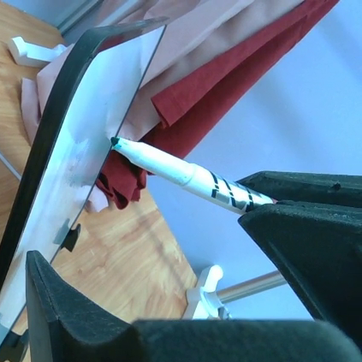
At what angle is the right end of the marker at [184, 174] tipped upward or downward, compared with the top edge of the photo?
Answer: Downward by 25°.
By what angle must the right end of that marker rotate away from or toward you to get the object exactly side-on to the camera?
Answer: Turn it toward me by 27°.
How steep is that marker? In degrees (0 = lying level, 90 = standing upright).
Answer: 25°.
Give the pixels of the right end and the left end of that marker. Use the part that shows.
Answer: [268, 213] and [110, 140]
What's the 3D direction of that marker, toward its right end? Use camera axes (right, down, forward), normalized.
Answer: x=0.80, y=0.41, z=0.44
